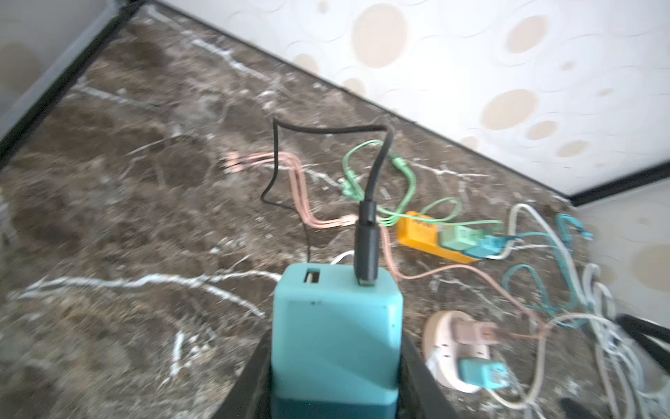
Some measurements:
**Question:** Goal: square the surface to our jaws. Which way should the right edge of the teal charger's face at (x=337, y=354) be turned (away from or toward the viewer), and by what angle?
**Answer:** Turn it away from the viewer by 1°.

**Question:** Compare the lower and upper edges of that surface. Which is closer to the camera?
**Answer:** Upper.

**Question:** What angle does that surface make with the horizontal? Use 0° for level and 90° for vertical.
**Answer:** 34°.

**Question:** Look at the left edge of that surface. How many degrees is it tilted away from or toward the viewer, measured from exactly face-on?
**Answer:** Toward by 2°.

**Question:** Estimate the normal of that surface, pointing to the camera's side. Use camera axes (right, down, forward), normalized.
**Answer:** x=0.02, y=0.09, z=-1.00

